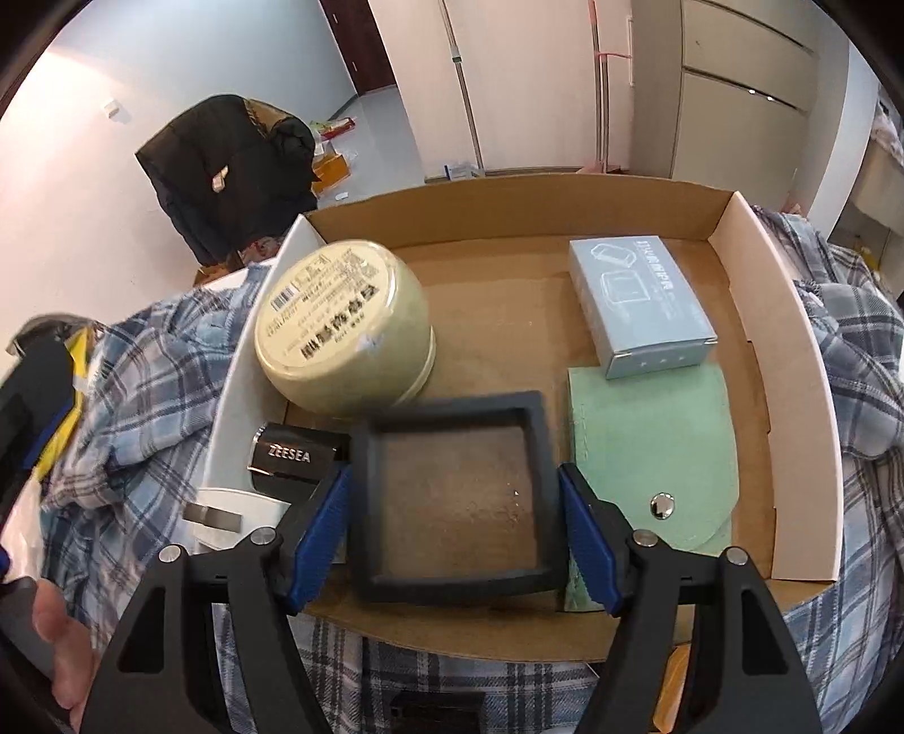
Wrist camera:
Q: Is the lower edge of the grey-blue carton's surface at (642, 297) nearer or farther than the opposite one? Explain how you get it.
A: Normal (right, down, forward): (-0.22, -0.51, -0.83)
Result: Nearer
